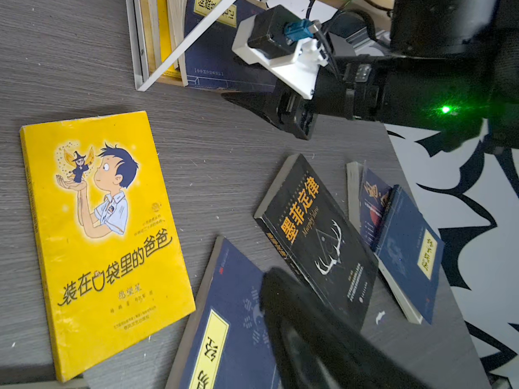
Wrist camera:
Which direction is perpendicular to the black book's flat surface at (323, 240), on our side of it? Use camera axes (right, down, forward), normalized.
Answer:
[0.74, -0.16, -0.65]
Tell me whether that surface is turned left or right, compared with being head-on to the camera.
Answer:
right
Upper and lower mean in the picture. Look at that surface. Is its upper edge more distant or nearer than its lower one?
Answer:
more distant
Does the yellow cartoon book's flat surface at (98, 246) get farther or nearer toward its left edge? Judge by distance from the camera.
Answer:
nearer
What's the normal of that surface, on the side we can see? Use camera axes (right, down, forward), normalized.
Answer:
[0.74, -0.17, -0.65]
